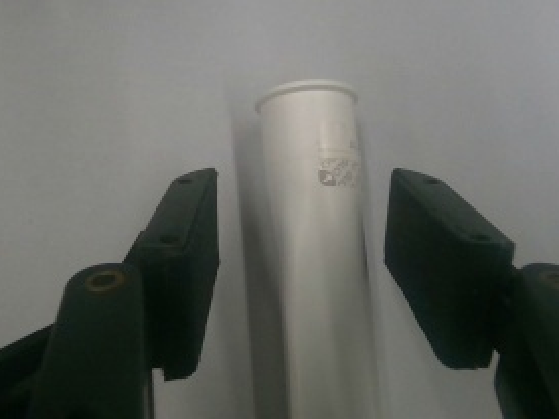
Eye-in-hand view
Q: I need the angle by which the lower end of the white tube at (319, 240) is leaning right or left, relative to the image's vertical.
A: Right by 5 degrees
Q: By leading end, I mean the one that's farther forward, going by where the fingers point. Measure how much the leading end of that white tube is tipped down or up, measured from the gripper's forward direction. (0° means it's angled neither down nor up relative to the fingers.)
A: Up by 62 degrees
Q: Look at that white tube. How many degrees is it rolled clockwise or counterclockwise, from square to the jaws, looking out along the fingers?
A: Counterclockwise by 4 degrees
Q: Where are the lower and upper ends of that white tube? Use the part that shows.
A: (334, 418) and (305, 80)
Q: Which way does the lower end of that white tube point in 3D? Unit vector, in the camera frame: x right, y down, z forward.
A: x=0.07, y=0.99, z=-0.09
